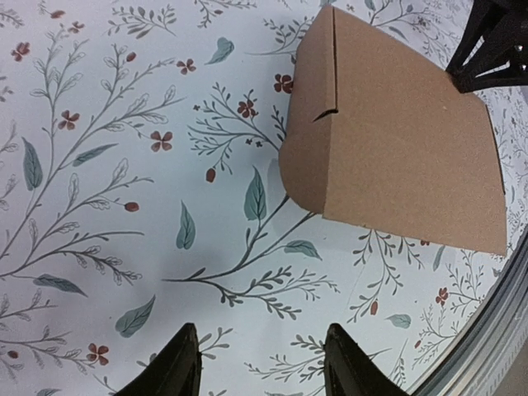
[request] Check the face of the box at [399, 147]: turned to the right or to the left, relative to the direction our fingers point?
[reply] To the right.
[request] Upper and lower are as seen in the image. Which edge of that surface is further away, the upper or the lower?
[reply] The upper edge.
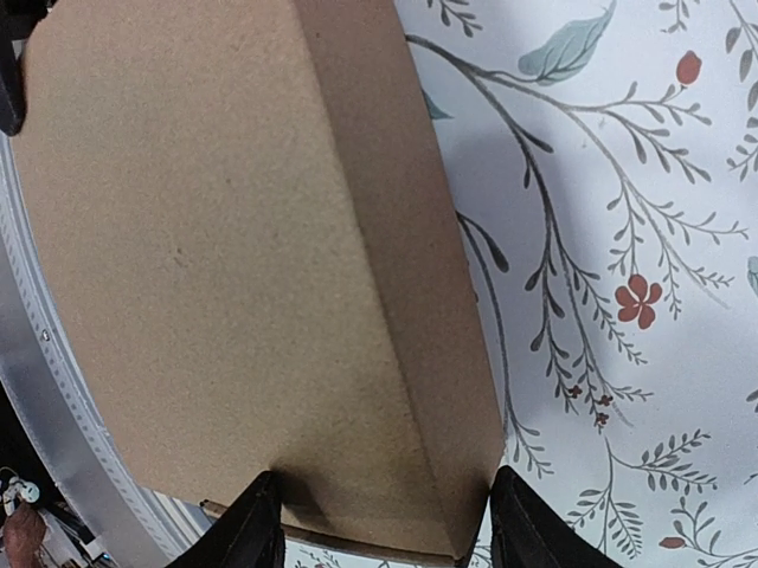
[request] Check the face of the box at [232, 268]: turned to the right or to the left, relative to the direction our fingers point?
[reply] To the left.
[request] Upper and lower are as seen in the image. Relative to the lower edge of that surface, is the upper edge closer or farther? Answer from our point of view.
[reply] Closer.
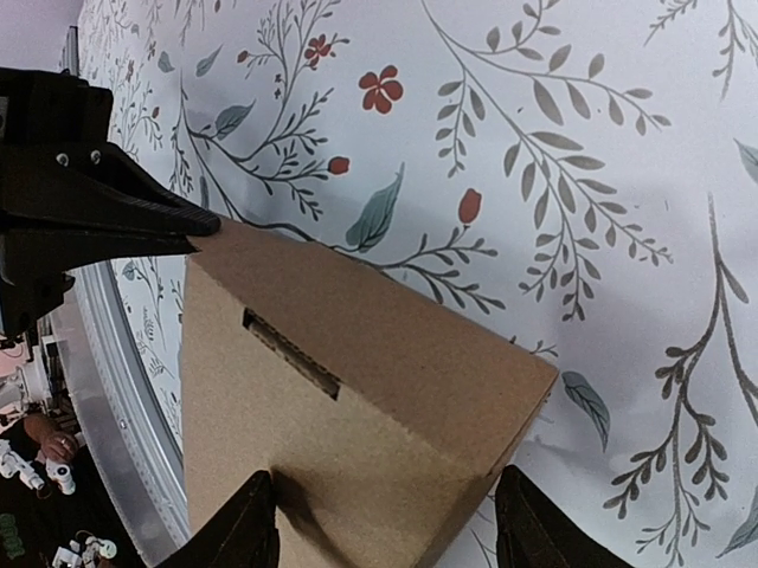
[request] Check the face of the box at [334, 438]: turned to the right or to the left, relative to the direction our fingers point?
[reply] To the left.
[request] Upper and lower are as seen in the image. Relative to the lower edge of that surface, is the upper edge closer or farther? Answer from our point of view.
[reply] Closer.
